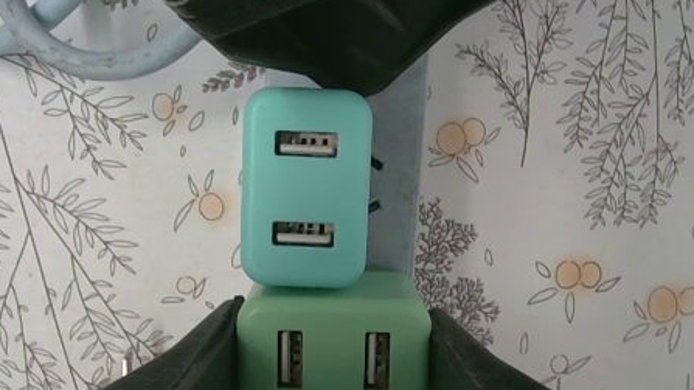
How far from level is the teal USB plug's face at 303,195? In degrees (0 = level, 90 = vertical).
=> 4°.
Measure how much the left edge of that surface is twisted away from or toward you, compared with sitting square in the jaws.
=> 2° toward.
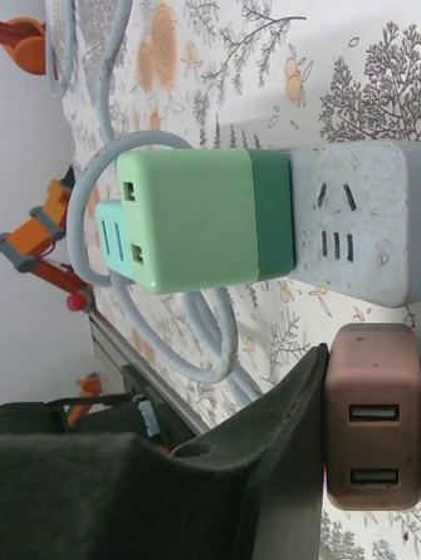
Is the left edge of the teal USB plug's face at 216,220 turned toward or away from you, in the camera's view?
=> Toward.
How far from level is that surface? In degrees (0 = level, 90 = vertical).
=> 88°.
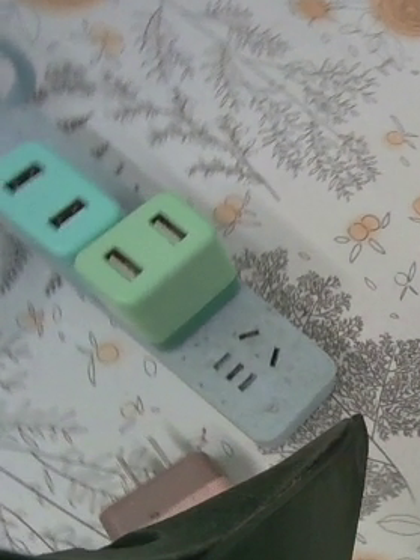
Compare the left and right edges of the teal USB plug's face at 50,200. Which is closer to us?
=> Right.
